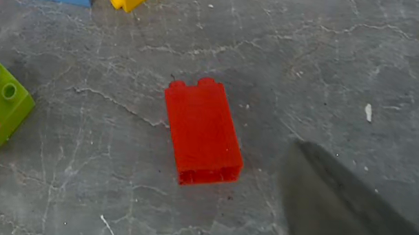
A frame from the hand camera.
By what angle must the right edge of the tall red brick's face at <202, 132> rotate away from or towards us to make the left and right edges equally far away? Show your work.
Normal (right, down, forward): x=0.05, y=-0.30, z=-0.95
Result: turn it towards us by 2°

